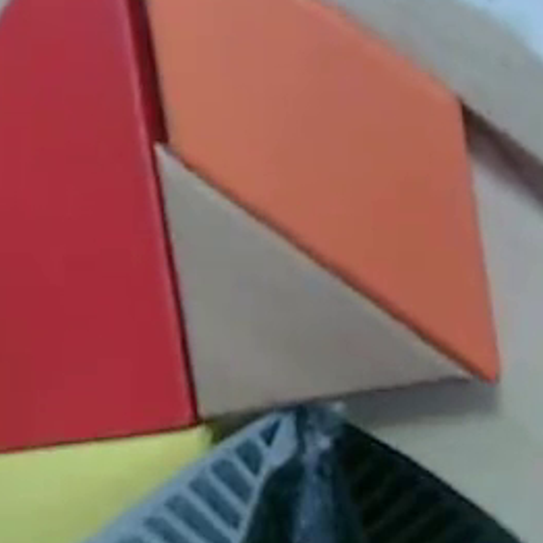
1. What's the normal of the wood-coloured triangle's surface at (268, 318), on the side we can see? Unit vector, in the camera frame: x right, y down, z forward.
(-0.16, 0.16, -0.97)
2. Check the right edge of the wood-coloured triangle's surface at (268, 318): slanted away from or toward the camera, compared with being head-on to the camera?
toward
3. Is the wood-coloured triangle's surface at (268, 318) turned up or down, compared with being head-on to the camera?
down
